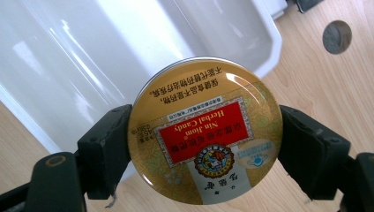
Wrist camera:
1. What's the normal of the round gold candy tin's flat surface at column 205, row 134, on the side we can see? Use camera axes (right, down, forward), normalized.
(0.05, 0.25, -0.97)
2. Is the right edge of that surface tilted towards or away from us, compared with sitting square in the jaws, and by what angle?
2 degrees away from us.
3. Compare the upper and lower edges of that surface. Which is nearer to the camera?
The upper edge.
